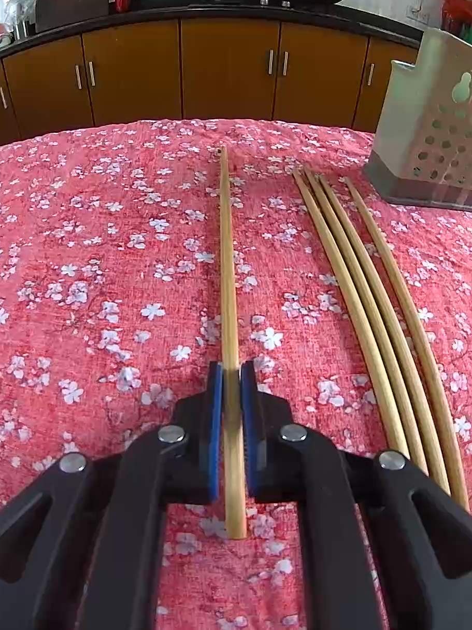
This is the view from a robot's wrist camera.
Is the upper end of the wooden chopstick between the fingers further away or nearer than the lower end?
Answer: further away
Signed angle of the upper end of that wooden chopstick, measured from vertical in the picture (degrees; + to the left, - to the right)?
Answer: 2
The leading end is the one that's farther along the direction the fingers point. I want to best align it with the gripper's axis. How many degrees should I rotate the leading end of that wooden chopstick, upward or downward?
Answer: turn it downward by 36°
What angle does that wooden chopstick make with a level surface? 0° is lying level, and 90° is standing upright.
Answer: 0°
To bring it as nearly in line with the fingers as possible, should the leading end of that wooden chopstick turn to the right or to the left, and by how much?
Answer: turn it to the right by 2°
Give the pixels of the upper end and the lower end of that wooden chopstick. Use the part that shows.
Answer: [223, 147] and [237, 539]
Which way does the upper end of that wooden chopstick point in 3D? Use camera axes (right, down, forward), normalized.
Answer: (-0.04, -0.82, 0.57)
